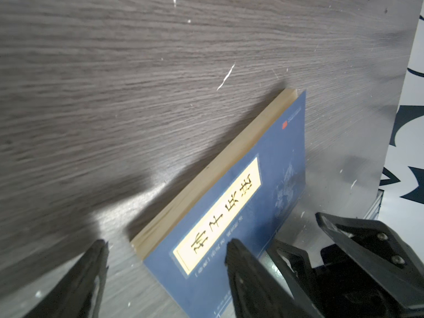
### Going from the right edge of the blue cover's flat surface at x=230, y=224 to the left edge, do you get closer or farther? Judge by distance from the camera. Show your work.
Normal (right, down, forward): x=0.72, y=0.27, z=-0.64
Result: closer

